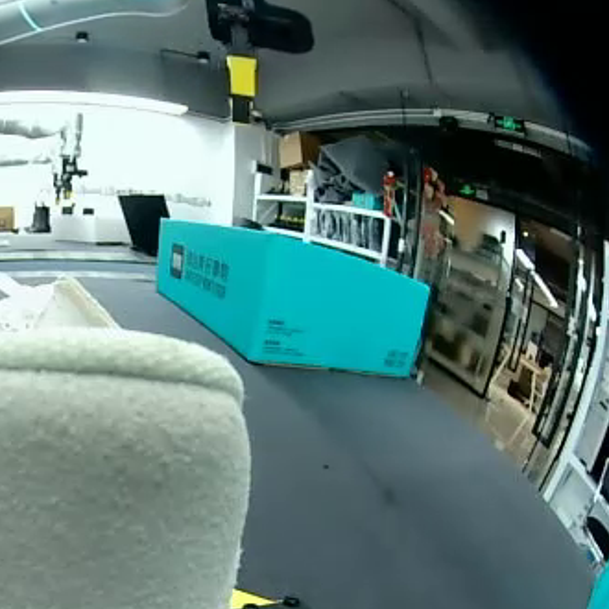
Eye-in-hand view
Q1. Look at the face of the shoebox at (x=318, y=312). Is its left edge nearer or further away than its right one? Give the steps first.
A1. Normal (right, down, forward): x=0.59, y=0.26, z=-0.77
Result: Nearer.

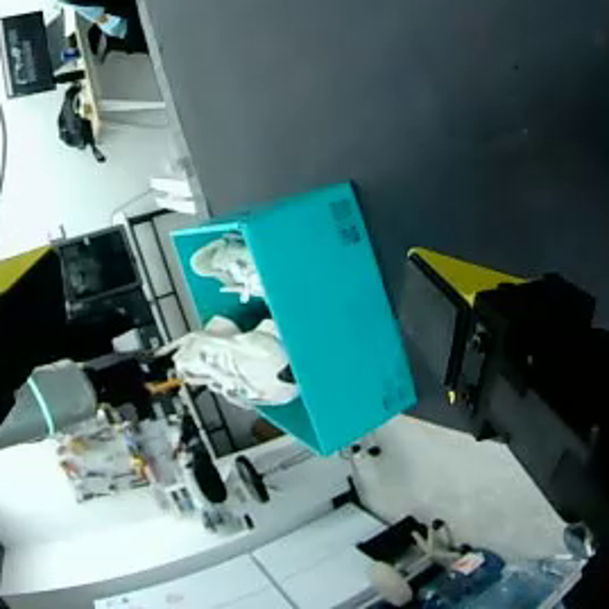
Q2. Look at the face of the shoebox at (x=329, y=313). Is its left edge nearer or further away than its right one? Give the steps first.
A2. Normal (right, down, forward): x=0.48, y=0.10, z=-0.87
Result: Nearer.

